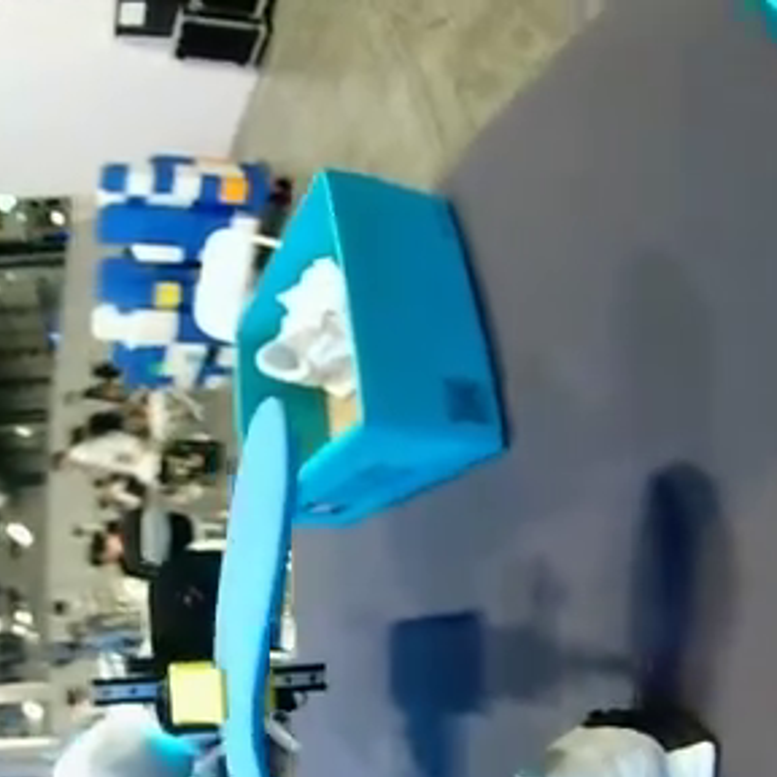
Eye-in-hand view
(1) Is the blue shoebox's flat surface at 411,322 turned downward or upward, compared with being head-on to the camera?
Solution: up
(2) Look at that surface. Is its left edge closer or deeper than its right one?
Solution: closer
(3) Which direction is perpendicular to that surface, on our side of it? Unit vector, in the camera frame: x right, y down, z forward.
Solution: [0.48, -0.41, -0.78]
